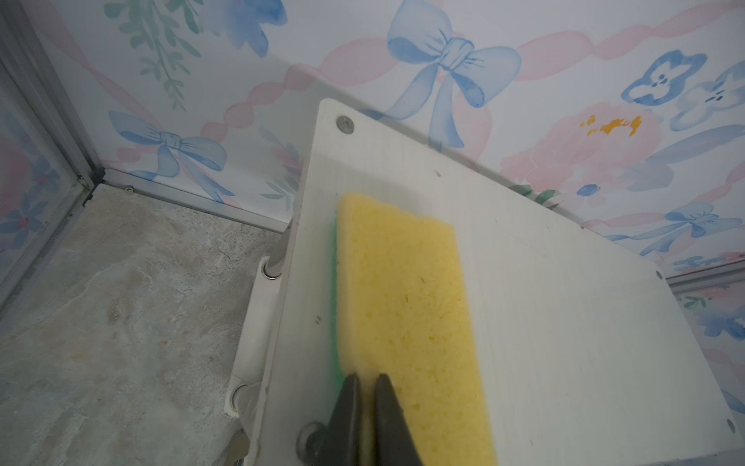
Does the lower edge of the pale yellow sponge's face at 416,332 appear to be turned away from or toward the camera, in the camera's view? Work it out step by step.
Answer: Normal (right, down, forward): [0.48, -0.41, -0.78]
Result: Toward
